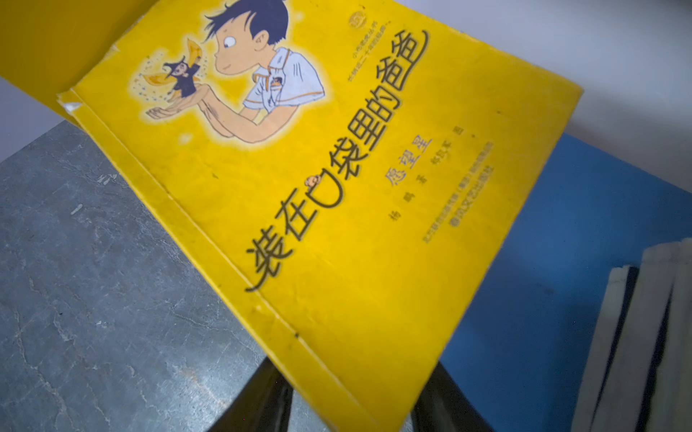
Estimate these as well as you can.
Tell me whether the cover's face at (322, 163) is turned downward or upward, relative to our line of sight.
up
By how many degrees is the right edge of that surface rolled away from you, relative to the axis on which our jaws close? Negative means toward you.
-6
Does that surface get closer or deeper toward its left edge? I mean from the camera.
deeper
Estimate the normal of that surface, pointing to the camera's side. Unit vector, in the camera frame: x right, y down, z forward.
[-0.11, -0.32, -0.94]
